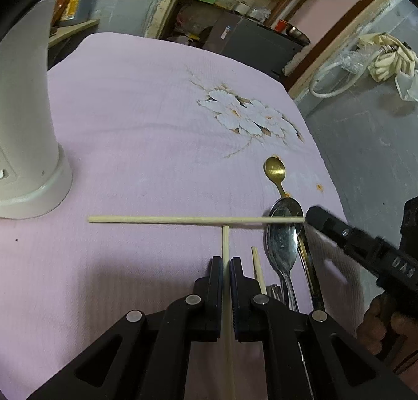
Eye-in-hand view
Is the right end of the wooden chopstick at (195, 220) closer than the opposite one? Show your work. Ends: right (304, 220); left (88, 219)
Axis, left to right (right, down, forward): [0.96, 0.04, 0.29]
Result: Nope
